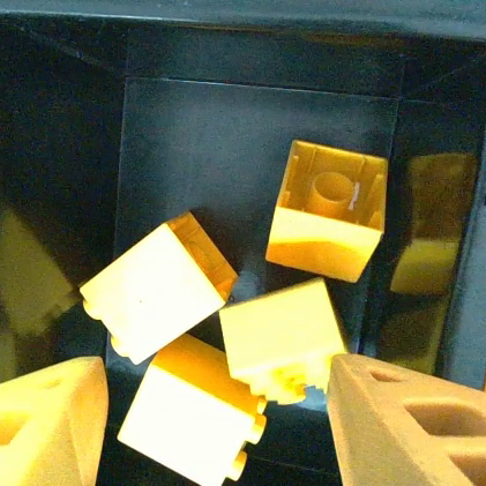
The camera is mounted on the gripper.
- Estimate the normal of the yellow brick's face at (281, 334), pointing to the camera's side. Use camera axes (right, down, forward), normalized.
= (-0.22, -0.21, -0.95)
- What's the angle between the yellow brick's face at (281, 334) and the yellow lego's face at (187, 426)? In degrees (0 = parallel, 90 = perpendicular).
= 23°
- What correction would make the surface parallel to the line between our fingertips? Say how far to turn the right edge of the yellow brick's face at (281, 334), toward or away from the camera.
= Turn it 16° away from the camera
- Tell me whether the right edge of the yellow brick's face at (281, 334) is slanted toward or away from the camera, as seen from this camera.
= Toward
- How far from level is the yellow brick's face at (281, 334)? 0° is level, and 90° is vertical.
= 23°
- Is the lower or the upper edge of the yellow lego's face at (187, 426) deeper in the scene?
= Lower
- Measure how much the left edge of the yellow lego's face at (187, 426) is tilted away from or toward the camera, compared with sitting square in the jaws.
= 10° away
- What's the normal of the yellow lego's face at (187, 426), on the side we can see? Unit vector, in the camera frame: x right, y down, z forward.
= (-0.11, 0.18, -0.98)
